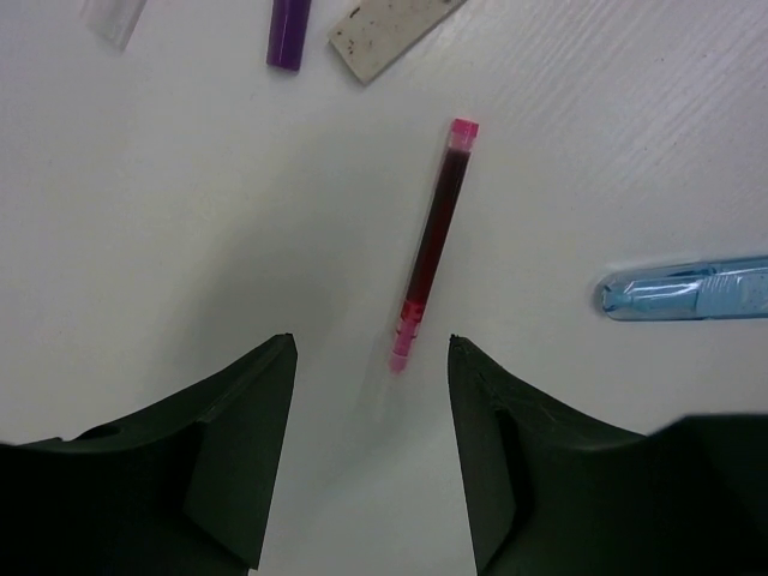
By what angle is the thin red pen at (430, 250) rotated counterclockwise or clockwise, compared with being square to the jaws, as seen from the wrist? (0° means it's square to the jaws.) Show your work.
Ends: upper (467, 121); lower (394, 372)
Axis, lower to upper (right, down, forward): x=0.23, y=-0.89, z=-0.39
Fingers: x=0.00, y=-0.76, z=0.65
Result: Clockwise by 16 deg

